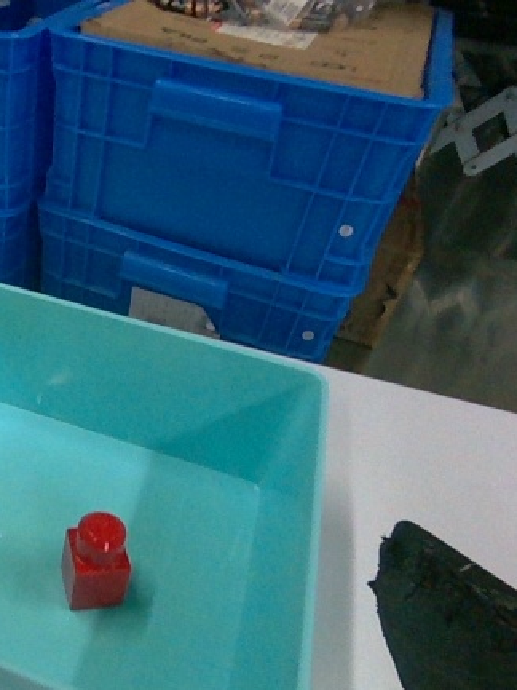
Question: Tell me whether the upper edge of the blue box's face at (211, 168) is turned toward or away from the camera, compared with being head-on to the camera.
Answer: Toward

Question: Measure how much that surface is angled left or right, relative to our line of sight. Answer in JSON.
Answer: {"direction": "left", "degrees": 13}

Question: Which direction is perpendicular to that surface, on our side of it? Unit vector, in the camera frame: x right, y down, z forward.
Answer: [-0.18, 0.53, -0.83]

